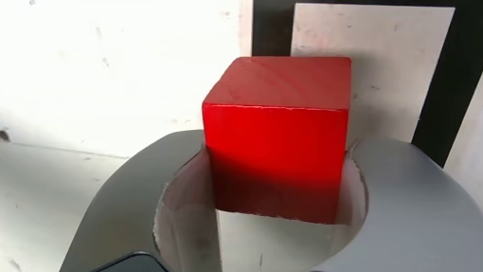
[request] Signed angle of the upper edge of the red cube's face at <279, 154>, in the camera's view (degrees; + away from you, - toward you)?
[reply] -29
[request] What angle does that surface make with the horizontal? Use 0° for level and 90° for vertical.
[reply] 4 degrees.
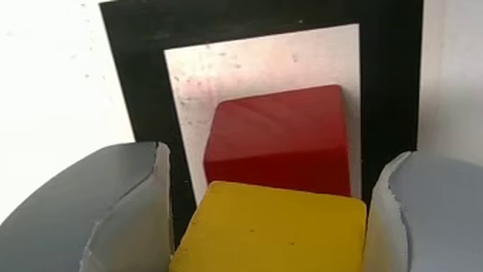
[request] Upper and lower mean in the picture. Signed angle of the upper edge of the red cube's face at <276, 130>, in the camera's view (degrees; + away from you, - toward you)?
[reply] 60
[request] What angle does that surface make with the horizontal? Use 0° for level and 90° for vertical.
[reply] 89 degrees.
